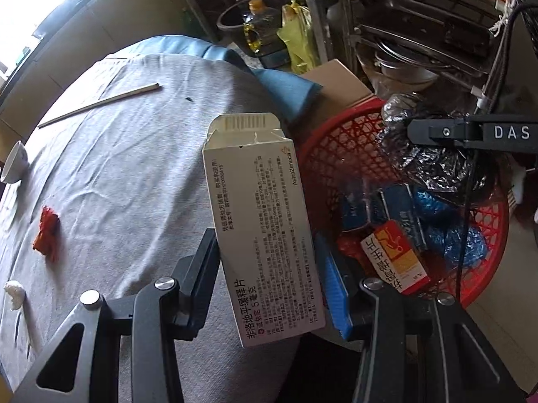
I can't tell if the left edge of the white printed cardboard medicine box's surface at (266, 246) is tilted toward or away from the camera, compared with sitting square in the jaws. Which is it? Toward the camera
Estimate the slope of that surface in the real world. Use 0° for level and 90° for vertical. 37°
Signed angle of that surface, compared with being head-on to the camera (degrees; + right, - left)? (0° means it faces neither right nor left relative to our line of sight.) 14
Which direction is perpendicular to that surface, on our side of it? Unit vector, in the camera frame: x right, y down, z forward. (0.25, -0.04, -0.97)
